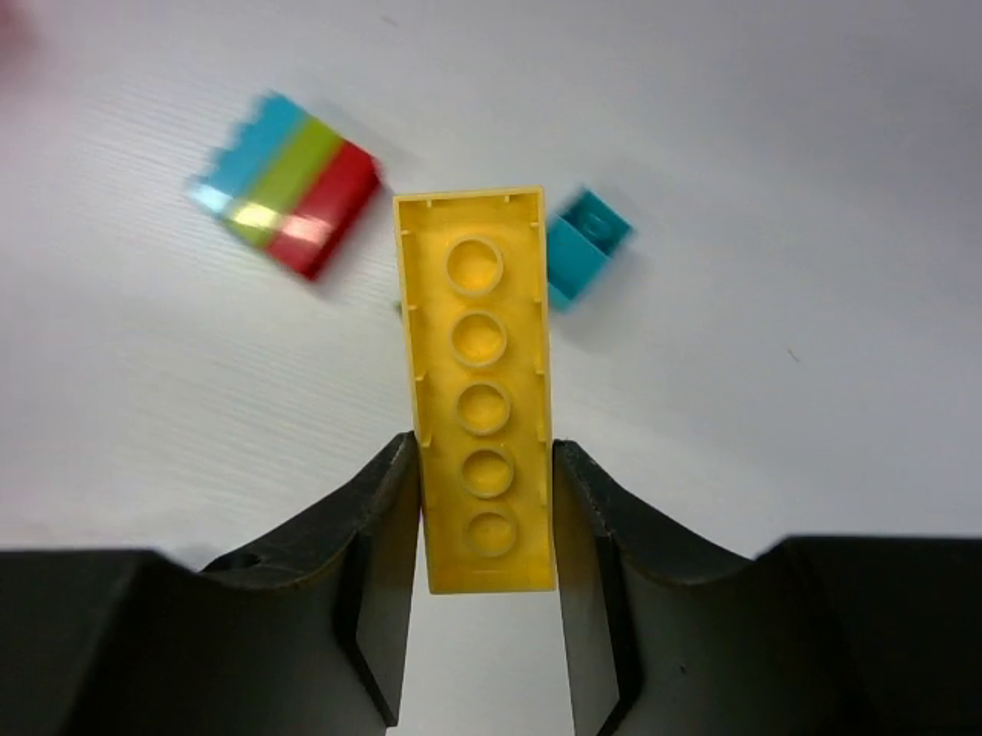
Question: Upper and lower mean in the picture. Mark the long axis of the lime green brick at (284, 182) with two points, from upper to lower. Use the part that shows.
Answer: (330, 128) and (239, 237)

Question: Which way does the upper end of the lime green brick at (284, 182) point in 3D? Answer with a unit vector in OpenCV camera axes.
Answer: x=0.60, y=-0.80, z=0.10

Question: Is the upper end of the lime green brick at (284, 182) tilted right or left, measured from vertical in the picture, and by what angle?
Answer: Right by 39 degrees.

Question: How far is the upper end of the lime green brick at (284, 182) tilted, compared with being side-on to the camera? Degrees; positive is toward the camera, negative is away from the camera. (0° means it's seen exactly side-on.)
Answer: -7

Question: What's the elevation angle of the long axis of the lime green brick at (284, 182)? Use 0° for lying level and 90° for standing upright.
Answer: 0 degrees.

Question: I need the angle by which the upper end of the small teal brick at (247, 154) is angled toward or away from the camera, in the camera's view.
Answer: Away by 8 degrees.

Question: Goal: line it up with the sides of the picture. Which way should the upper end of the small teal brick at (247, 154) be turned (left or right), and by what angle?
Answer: Turn it left by 38 degrees.

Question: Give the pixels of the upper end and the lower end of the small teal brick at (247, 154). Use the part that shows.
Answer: (290, 99) and (205, 208)

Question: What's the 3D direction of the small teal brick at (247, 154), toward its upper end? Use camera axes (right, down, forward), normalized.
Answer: x=0.57, y=-0.82, z=0.10

